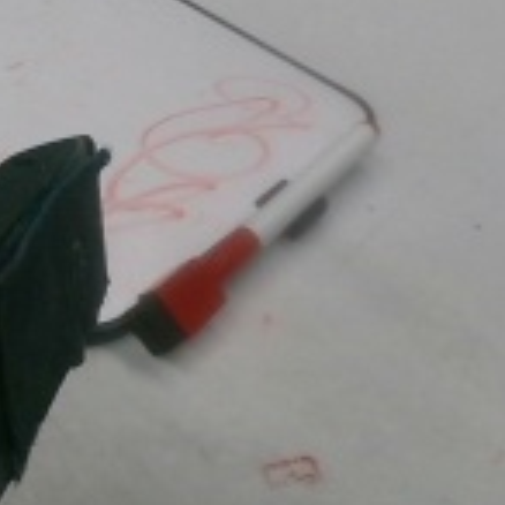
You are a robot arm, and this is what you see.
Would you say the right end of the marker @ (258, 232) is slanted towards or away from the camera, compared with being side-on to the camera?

Away from the camera.

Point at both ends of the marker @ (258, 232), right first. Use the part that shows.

(375, 126) and (137, 343)

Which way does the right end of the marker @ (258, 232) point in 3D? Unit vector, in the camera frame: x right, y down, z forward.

[0.54, -0.51, 0.67]

